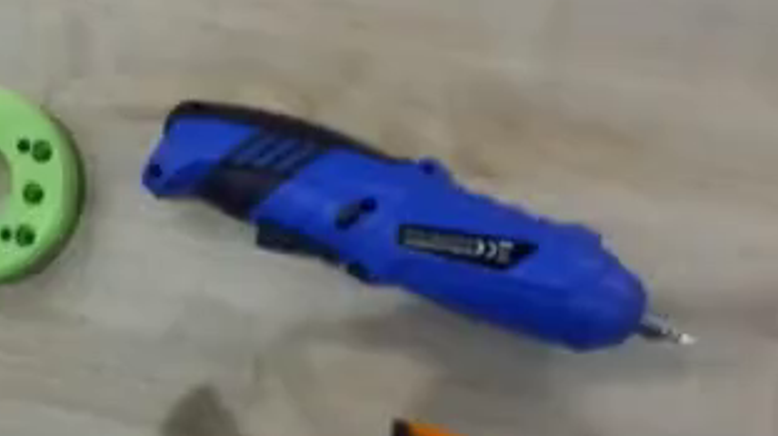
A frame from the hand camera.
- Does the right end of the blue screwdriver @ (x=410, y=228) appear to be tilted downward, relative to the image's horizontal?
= yes
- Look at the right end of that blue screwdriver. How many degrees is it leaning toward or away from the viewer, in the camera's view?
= 1° toward
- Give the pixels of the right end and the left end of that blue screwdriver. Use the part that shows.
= (x=689, y=342) and (x=160, y=127)
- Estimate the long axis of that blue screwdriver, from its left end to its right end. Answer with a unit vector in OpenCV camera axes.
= x=0.92, y=0.40, z=-0.03
